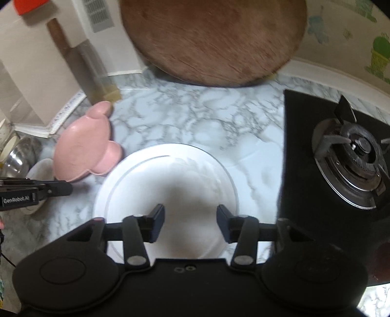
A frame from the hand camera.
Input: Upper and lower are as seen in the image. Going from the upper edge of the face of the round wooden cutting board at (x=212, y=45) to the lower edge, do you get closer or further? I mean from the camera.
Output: Further.
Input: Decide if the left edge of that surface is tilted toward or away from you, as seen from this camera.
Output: Away.
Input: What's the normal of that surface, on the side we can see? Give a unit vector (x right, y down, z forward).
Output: x=-0.25, y=0.83, z=-0.49
